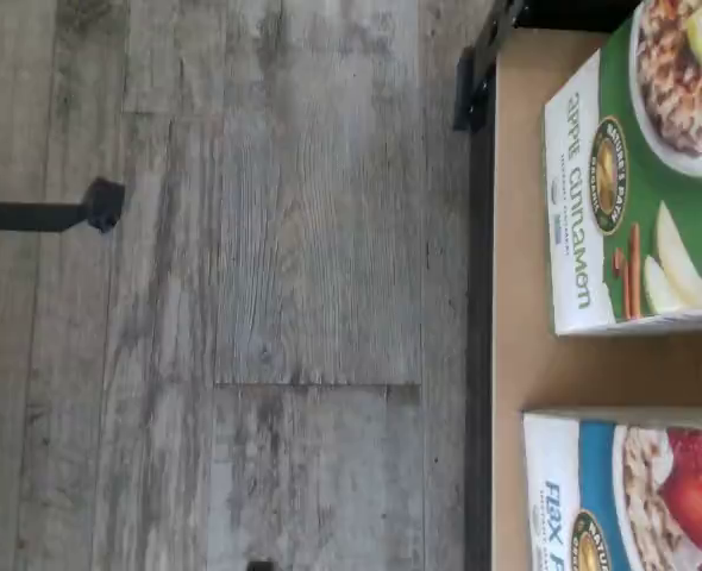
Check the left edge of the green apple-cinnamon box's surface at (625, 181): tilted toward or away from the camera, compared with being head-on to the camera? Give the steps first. Normal (right, down, forward): [-1.00, 0.01, -0.08]
Result: away from the camera
